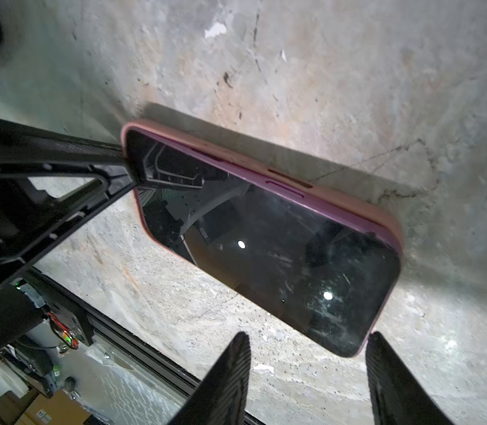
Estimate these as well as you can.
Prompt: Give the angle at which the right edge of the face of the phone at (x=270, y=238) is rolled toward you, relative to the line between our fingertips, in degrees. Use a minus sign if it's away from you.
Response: 26

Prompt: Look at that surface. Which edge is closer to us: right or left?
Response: right

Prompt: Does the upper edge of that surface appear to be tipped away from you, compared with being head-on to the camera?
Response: no

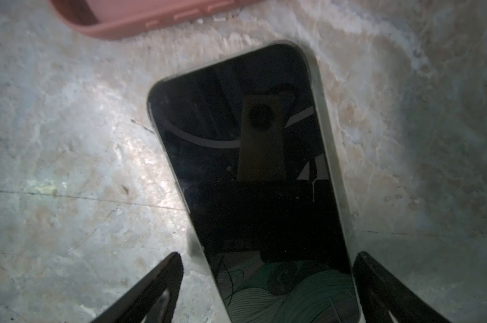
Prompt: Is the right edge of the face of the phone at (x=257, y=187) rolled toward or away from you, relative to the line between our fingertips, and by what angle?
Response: 0°

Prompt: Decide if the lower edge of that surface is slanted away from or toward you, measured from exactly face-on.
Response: away

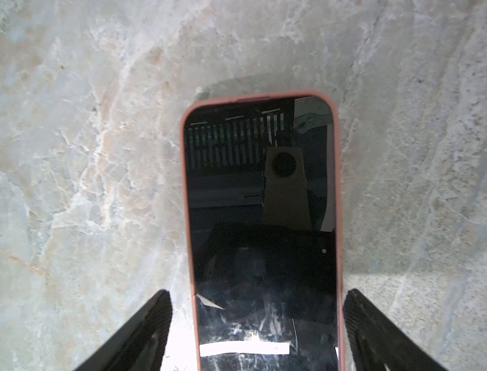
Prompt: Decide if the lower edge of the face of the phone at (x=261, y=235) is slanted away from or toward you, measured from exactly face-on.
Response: away

